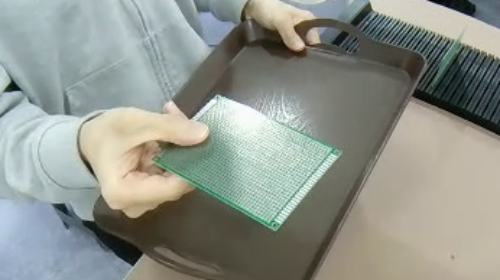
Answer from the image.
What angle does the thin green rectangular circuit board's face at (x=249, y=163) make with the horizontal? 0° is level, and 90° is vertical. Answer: 2 degrees
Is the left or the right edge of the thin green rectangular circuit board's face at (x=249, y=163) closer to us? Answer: right
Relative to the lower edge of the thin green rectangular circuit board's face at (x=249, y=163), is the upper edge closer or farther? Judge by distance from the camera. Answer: farther
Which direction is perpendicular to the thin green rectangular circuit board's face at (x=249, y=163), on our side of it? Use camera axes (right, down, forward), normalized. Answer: x=-0.19, y=-0.61, z=-0.77
